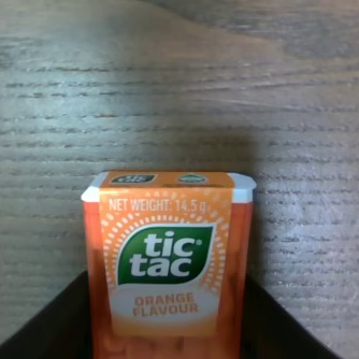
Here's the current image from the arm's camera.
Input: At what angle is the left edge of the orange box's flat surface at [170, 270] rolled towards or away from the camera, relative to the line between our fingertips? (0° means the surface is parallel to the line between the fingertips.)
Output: Towards by 3°.
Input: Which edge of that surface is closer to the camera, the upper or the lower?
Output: Upper.
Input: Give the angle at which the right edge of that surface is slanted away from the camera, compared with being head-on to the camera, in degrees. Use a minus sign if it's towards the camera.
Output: 1
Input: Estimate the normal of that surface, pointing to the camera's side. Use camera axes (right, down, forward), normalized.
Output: (0.04, 0.22, -0.98)
